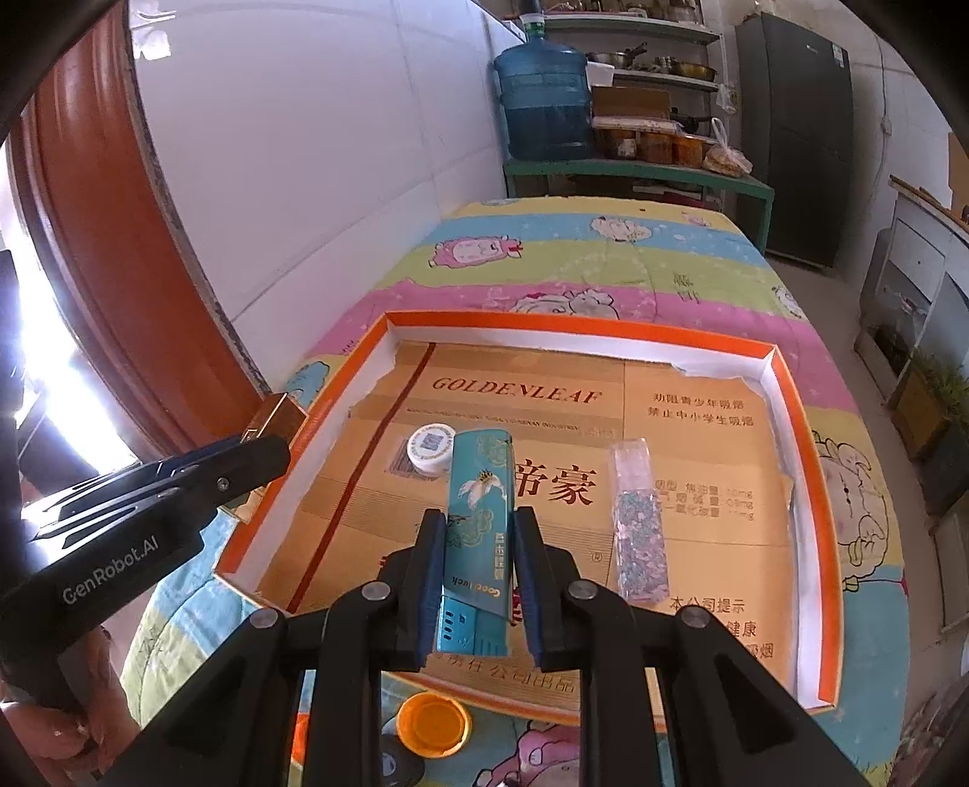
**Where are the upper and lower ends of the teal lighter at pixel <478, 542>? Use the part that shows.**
<483, 428> and <473, 655>

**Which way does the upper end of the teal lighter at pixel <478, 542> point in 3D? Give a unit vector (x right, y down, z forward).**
x=0.03, y=-0.76, z=0.65

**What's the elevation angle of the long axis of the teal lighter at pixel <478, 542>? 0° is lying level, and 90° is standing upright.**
6 degrees

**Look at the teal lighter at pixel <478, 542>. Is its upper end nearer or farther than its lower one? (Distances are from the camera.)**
farther

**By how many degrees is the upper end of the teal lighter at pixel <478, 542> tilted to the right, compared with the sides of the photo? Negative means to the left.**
3

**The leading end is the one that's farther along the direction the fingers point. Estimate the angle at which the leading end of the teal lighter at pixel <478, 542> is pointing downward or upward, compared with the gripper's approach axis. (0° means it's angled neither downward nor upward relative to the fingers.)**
upward by 39 degrees

